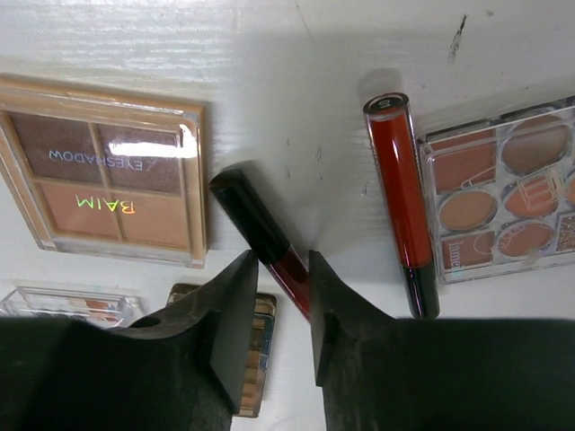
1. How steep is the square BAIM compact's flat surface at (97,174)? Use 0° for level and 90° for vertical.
1°.
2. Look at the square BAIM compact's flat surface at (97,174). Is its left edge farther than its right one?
Yes.
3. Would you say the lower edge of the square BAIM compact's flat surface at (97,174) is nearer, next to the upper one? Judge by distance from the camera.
No.
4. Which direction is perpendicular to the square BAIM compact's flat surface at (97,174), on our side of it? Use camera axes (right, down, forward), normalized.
x=-0.07, y=0.65, z=-0.75
